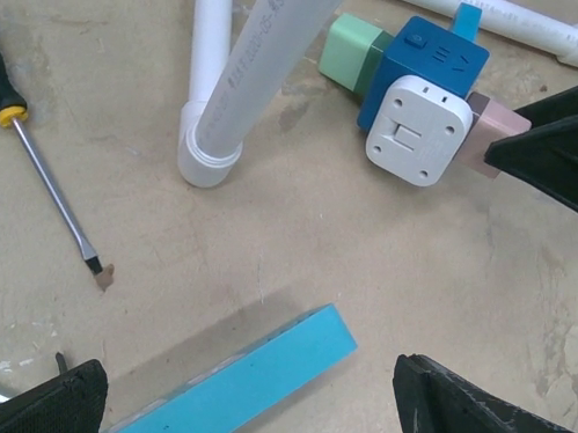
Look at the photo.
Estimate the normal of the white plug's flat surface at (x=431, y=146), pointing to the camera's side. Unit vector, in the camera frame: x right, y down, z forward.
(-0.46, 0.63, -0.62)

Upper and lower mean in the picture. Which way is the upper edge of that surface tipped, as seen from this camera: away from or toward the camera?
toward

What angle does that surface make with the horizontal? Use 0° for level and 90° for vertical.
78°

